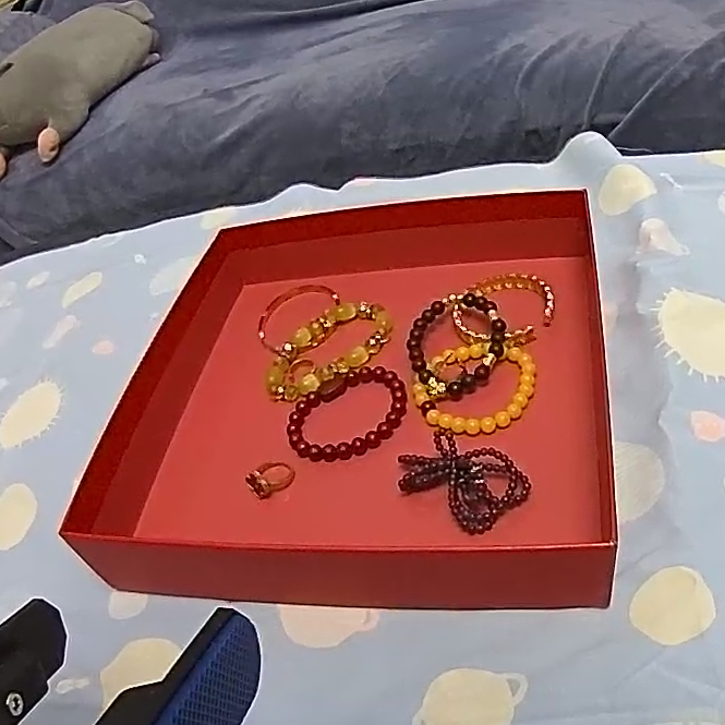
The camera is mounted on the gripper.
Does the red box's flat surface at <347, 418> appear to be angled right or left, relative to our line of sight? Left
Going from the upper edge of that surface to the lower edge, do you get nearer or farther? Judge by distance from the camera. Nearer
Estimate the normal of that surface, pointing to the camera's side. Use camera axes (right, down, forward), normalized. (-0.26, -0.71, -0.65)
